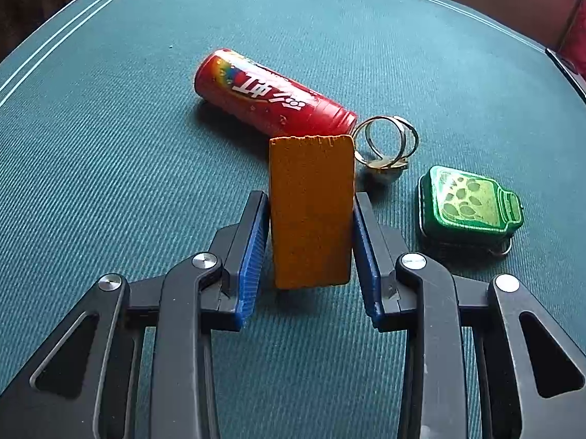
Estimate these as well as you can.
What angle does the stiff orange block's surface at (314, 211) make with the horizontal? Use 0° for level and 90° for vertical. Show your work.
Normal (right, down, forward): [0.03, 0.36, -0.93]
Up: [0.17, -0.44, -0.88]
Result: 48°
